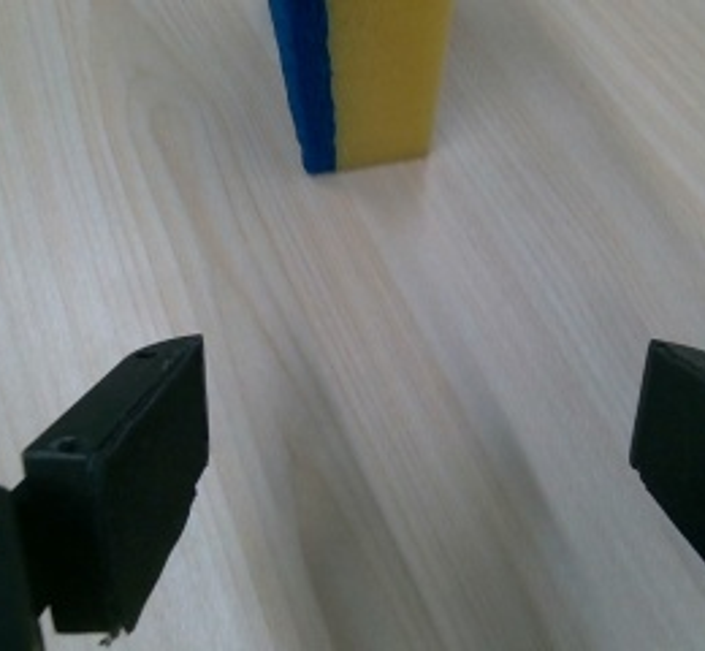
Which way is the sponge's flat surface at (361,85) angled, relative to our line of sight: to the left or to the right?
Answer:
Right
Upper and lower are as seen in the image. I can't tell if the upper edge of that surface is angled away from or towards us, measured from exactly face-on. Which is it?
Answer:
Towards
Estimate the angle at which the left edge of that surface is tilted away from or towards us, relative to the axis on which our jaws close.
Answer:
Towards by 10 degrees
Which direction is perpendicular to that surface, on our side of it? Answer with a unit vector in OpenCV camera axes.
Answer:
(0.16, 0.91, -0.39)
